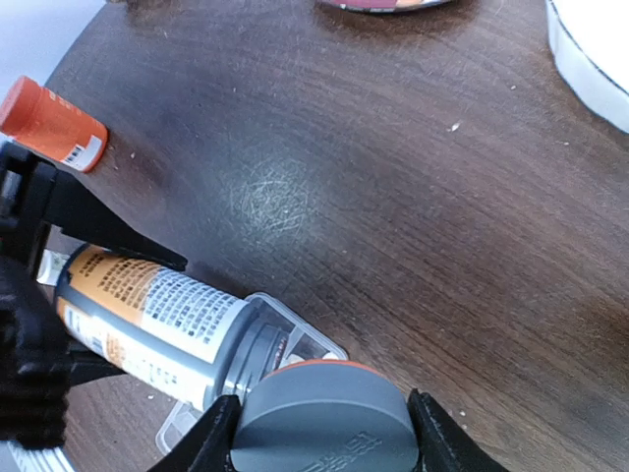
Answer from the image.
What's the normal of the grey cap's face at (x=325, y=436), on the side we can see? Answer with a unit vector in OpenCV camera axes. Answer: [-0.03, 0.17, -0.98]
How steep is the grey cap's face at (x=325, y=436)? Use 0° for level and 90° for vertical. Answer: 27 deg.
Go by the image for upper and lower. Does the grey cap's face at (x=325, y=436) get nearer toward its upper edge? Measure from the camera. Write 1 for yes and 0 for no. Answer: 1
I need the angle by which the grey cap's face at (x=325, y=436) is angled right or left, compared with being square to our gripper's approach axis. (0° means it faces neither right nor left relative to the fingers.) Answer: 1 deg left.
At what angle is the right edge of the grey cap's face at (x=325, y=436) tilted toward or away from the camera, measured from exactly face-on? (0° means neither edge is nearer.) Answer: 0 deg.
